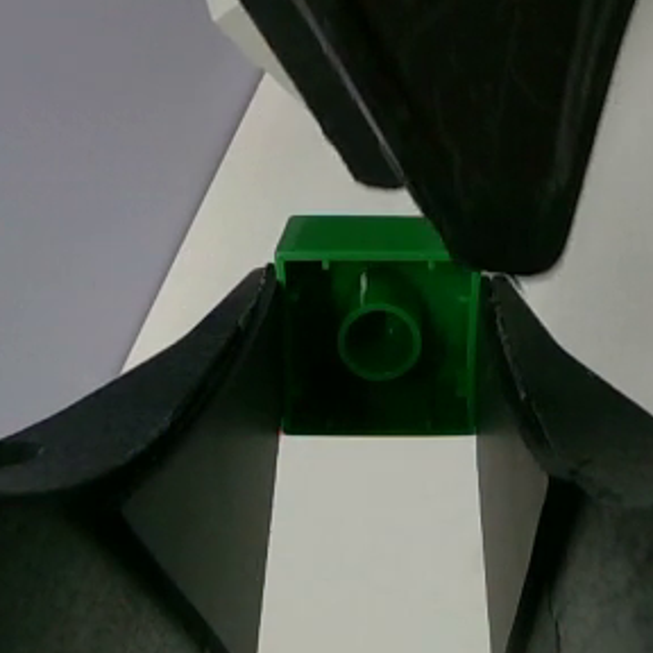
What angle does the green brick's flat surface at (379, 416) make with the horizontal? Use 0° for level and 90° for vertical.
55 degrees.
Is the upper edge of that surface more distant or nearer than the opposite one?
Nearer.
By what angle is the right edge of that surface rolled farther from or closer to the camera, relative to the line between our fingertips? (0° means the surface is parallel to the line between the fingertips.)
3 degrees farther from the camera.
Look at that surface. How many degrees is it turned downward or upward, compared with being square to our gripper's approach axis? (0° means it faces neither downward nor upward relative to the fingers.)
38 degrees upward.
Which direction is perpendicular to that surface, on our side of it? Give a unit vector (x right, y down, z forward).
(-0.05, 0.36, -0.93)
